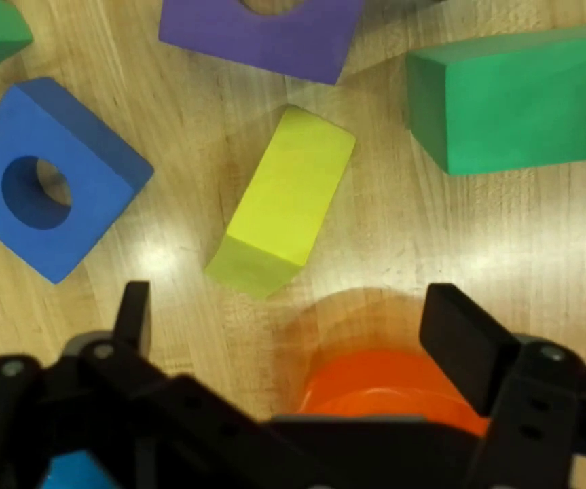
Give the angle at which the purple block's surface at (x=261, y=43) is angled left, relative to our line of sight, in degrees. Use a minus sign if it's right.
6
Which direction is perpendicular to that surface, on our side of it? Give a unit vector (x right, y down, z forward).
(-0.05, 0.37, -0.93)
